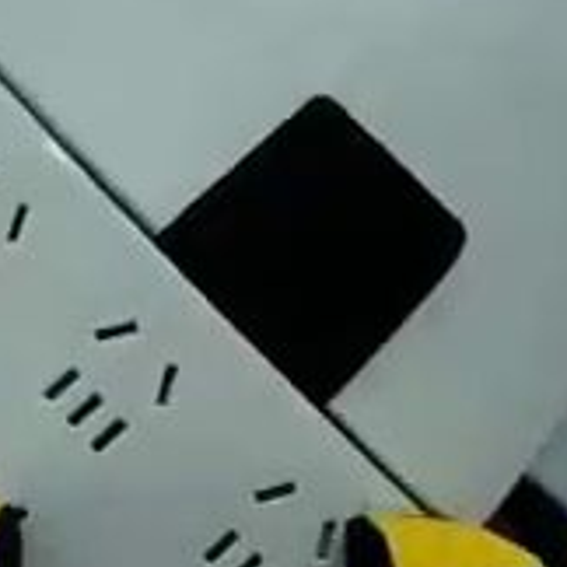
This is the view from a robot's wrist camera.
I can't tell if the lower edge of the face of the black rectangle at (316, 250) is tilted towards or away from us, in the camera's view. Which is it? Towards.
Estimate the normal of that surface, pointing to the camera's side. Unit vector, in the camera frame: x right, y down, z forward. (0.22, -0.22, -0.95)
